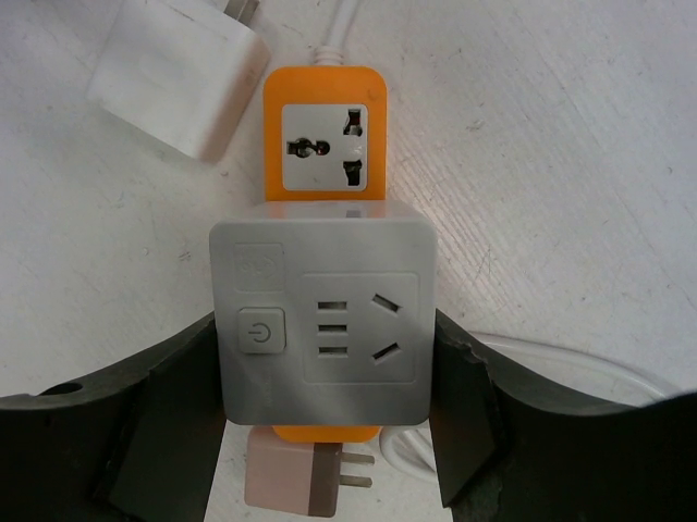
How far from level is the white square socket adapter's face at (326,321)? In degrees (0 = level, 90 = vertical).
2°
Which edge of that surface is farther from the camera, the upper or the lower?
lower
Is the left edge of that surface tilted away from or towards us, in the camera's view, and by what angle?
away by 4°
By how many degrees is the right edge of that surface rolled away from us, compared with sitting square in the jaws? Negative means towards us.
-1
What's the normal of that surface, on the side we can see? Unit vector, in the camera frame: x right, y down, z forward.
x=-0.02, y=0.13, z=-0.99
